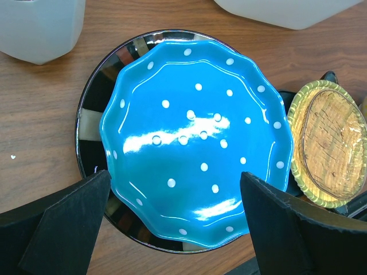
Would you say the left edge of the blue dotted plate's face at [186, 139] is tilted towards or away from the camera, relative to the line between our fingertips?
Towards the camera
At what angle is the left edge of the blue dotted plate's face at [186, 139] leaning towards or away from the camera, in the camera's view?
21 deg towards the camera
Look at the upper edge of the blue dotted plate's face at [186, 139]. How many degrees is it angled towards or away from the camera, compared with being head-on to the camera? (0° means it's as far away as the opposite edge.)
9 deg away from the camera
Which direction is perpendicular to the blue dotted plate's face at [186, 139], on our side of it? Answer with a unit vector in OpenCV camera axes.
(0.35, -0.15, -0.93)
